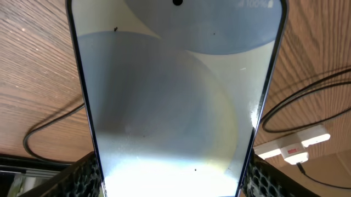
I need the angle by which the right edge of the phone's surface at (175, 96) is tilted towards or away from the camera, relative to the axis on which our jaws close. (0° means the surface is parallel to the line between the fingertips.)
towards by 1°
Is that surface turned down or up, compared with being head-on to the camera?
down
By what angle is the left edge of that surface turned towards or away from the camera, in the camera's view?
away by 1°
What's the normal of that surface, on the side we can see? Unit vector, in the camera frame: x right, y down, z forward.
[-0.02, 0.41, -0.91]
